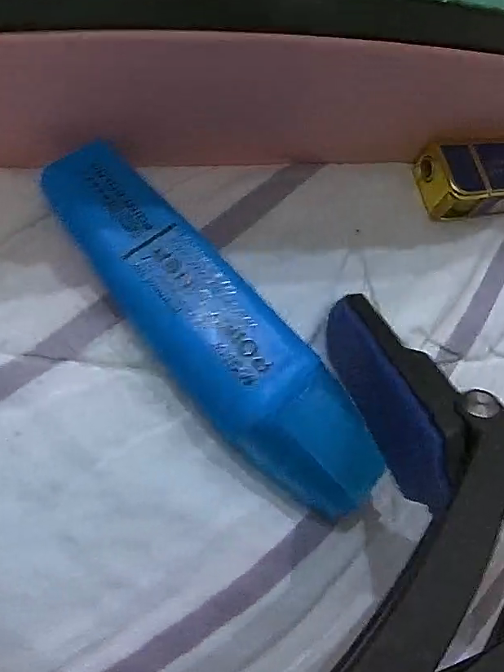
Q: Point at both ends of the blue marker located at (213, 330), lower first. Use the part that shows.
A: (368, 498) and (61, 154)
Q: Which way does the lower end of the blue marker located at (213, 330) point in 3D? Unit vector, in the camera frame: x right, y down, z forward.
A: [0.67, 0.74, 0.00]
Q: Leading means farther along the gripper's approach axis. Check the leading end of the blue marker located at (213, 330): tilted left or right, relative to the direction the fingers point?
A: left
